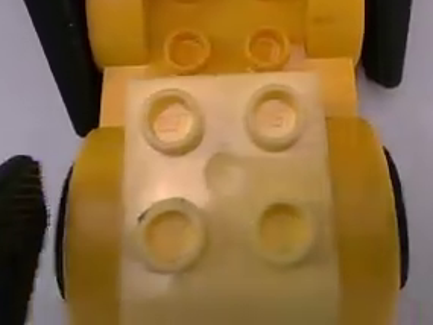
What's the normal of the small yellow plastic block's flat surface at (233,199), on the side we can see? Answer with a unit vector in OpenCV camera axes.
[-0.10, -0.05, -0.99]
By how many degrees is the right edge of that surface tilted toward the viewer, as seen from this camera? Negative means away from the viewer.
4
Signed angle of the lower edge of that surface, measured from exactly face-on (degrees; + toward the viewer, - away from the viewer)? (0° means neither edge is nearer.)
0
